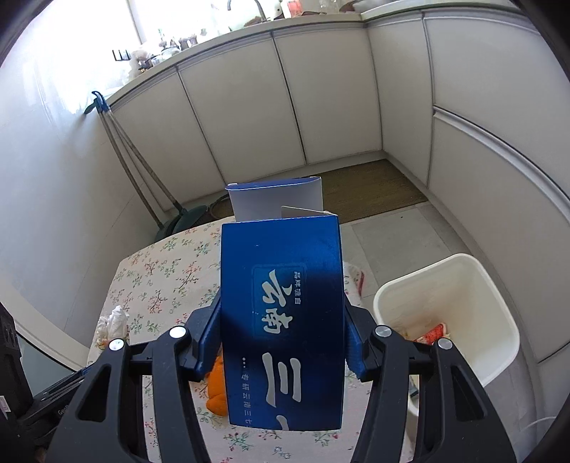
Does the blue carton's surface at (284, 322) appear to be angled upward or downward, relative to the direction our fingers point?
Upward.

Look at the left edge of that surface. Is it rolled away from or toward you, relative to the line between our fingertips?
Away from me.

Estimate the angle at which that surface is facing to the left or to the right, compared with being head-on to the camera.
10 degrees to the left.

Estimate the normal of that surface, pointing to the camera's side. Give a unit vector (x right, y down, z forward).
x=-0.17, y=-0.27, z=-0.95

